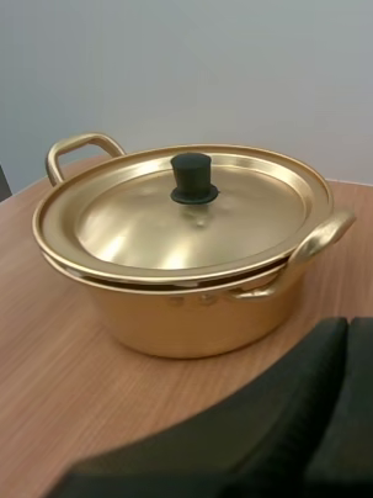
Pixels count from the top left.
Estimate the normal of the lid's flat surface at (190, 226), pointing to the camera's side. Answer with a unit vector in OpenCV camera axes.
x=-0.14, y=-0.81, z=-0.57
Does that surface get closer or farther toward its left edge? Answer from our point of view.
farther
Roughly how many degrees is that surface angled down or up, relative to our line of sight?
57 degrees up
